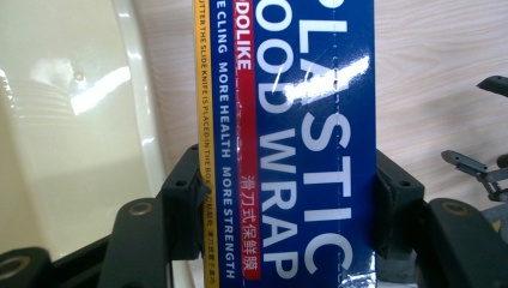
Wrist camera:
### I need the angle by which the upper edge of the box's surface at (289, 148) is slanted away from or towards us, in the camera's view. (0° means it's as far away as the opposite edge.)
Towards us by 3 degrees.

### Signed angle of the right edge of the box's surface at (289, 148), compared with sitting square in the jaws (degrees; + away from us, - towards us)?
4

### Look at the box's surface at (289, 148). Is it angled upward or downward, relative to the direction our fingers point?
Upward.

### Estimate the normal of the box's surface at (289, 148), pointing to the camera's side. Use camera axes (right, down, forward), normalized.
x=0.07, y=0.04, z=-1.00

